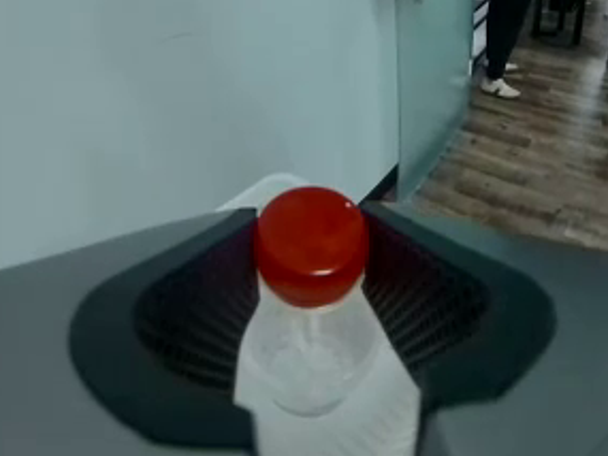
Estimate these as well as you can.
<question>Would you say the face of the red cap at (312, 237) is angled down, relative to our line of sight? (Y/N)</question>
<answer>N</answer>
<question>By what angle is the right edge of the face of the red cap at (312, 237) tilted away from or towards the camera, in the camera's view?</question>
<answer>0°.</answer>
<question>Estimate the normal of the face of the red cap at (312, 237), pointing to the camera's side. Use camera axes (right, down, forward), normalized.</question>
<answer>x=-0.02, y=-0.34, z=-0.94</answer>
